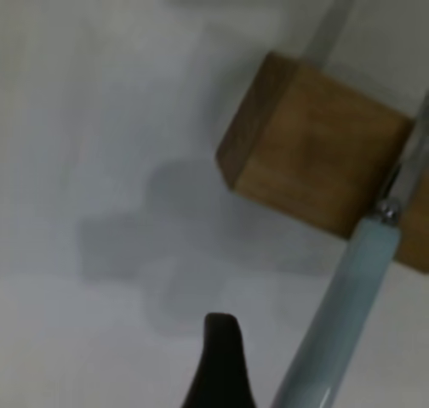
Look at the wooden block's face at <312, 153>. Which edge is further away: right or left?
the right edge
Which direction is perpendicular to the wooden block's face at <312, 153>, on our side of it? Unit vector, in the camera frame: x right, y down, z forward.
x=0.15, y=0.29, z=-0.94
